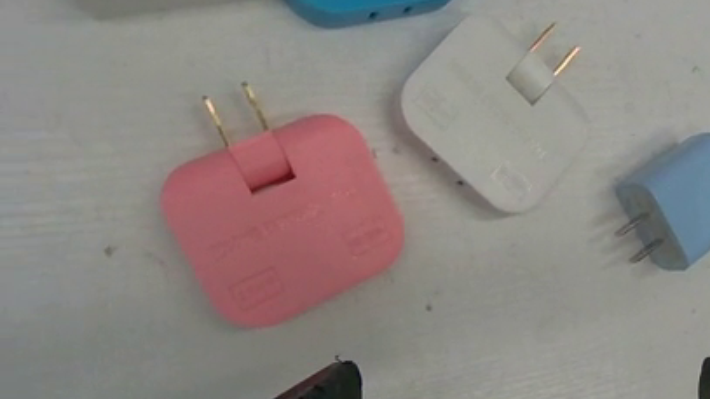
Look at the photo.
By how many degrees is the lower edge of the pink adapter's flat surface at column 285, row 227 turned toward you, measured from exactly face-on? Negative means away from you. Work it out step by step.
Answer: Normal (right, down, forward): x=0.14, y=-0.09, z=-0.99
Result: 3
